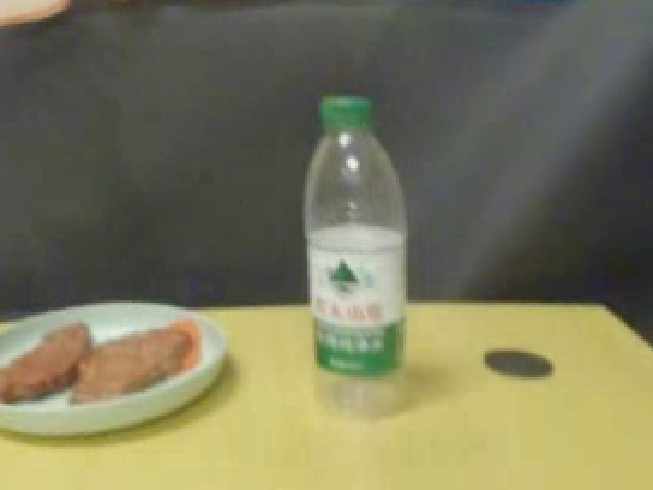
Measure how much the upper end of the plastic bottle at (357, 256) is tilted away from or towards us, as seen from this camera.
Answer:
7 degrees towards us
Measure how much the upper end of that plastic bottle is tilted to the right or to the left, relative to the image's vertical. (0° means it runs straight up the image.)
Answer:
2 degrees to the left
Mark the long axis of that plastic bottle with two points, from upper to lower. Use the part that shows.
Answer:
(346, 97) and (359, 416)
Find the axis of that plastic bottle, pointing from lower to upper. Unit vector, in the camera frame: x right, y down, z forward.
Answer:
[-0.03, -0.99, -0.10]
